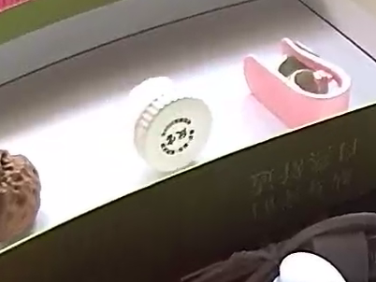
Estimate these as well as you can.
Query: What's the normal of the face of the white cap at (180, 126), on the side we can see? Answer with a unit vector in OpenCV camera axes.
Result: [0.52, 0.40, -0.75]
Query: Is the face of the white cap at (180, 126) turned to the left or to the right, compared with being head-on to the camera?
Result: Right
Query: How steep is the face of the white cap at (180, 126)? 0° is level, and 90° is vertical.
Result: 87 deg
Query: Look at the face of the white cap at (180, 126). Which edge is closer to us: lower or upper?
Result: Upper
